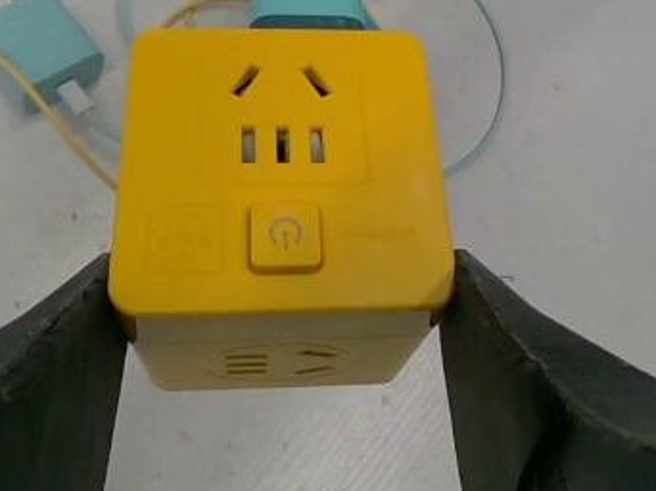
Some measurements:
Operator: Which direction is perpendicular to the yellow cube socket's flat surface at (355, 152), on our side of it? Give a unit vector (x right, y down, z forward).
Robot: x=0.10, y=-0.32, z=-0.94
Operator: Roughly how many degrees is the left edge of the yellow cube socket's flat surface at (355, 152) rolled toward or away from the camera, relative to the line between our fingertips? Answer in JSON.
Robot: {"direction": "toward", "degrees": 5}
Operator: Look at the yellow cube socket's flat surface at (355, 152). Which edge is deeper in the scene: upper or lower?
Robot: upper
